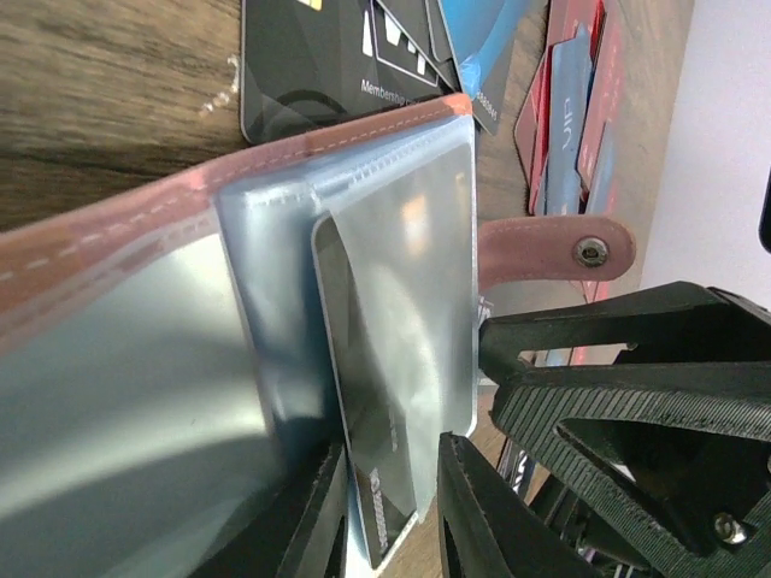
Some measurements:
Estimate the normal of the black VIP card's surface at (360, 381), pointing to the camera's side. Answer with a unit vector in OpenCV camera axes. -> [0.80, 0.20, -0.57]
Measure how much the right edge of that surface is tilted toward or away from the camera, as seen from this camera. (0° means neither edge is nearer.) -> 54 degrees away
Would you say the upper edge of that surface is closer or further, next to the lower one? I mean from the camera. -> closer
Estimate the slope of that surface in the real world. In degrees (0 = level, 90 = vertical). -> 2 degrees
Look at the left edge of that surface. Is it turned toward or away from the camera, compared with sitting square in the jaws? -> toward
